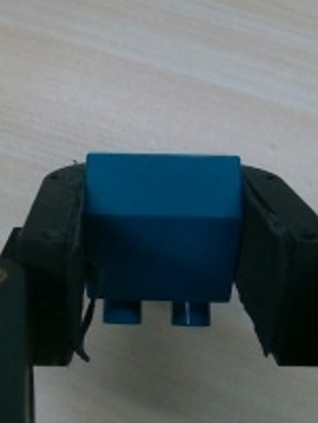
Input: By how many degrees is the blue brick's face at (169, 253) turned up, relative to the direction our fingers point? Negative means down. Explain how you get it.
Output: Normal (right, down, forward): x=0.06, y=0.45, z=-0.89
Fingers: x=-0.08, y=-0.39, z=0.92
Result: -4
